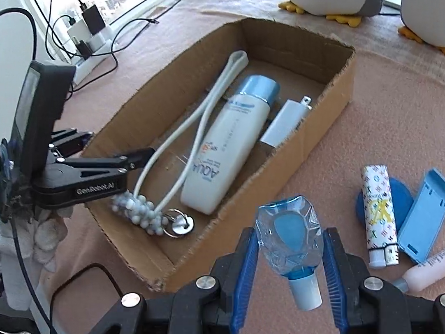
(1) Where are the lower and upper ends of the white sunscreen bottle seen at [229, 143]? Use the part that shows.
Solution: [194, 210] and [268, 77]
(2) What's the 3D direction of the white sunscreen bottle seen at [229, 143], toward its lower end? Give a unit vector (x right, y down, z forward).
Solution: [-0.46, 0.86, -0.22]
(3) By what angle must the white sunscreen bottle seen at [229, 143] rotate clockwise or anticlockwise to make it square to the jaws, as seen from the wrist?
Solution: Turn it 27 degrees anticlockwise
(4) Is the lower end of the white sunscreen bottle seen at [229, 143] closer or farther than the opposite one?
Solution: Closer
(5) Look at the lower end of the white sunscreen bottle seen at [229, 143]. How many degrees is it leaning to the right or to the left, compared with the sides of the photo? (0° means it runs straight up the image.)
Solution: 29 degrees left
